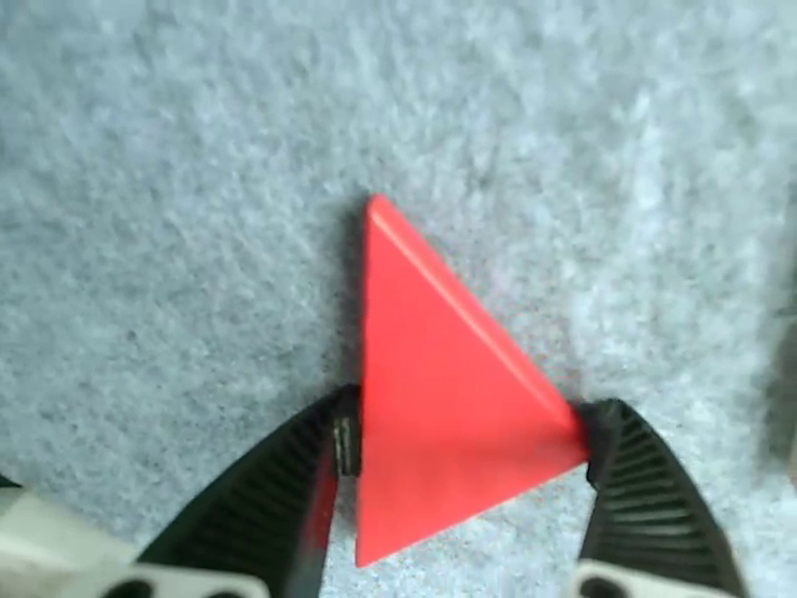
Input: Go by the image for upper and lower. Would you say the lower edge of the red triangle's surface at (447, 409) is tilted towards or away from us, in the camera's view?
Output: away
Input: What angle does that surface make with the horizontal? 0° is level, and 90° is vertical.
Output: 2°
